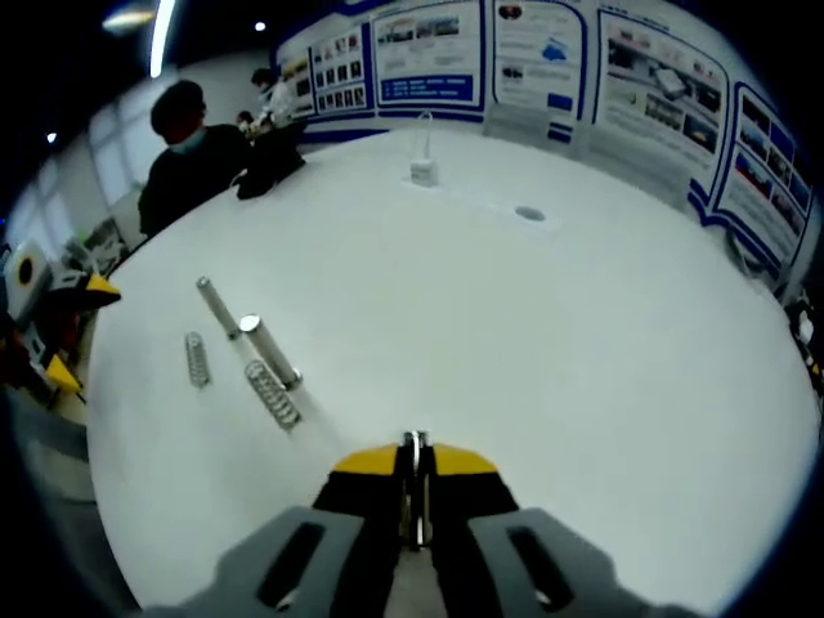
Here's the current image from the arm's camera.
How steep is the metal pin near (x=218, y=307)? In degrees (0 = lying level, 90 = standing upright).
89°
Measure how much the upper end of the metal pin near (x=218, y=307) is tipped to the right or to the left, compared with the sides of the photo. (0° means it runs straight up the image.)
to the left by 33°
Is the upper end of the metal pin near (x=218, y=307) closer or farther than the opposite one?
closer
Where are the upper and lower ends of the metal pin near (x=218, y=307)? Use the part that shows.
(x=199, y=277) and (x=237, y=336)
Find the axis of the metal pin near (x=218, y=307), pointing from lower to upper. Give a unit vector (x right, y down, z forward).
x=-0.05, y=-0.70, z=-0.71
